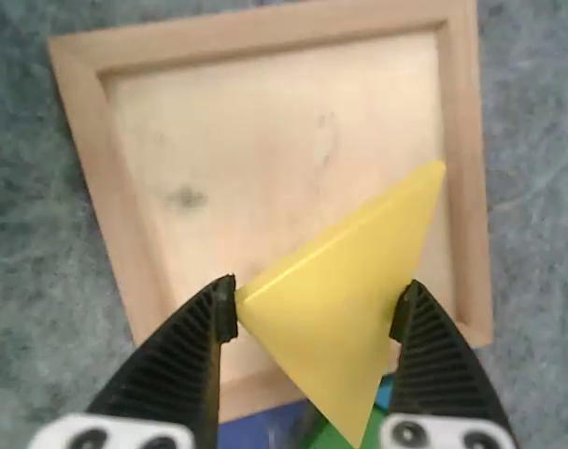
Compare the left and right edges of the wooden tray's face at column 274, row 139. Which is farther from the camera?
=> Right
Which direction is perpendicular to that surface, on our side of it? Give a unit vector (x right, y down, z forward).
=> [0.20, 0.23, -0.95]
